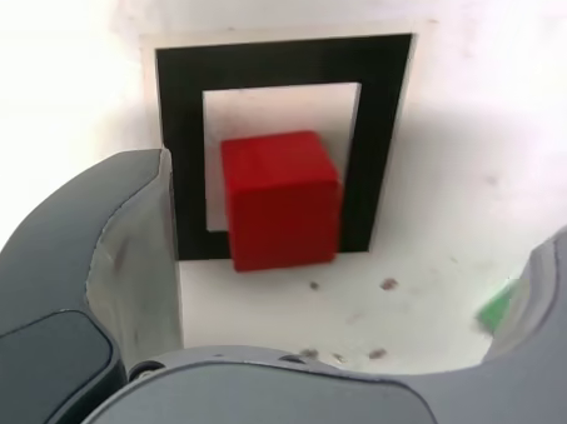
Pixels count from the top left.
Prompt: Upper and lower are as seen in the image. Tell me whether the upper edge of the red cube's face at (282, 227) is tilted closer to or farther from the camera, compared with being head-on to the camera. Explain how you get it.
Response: Normal (right, down, forward): [0.18, 0.57, -0.80]
Result: closer

